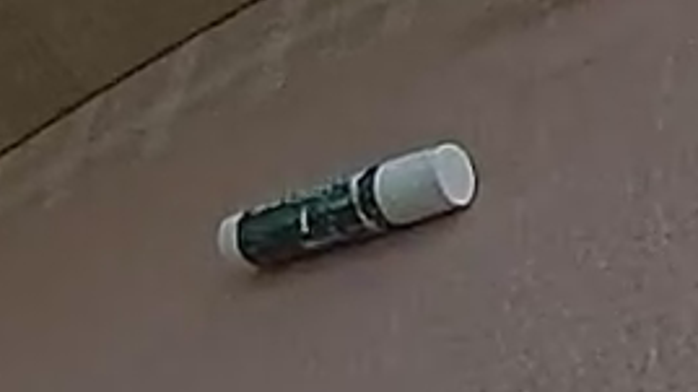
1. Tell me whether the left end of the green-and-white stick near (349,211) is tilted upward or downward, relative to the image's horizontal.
down
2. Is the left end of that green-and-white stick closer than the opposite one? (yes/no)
no
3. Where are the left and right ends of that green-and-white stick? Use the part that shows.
(223,254) and (475,171)
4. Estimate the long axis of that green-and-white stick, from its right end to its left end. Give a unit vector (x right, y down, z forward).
x=-0.78, y=0.25, z=0.58
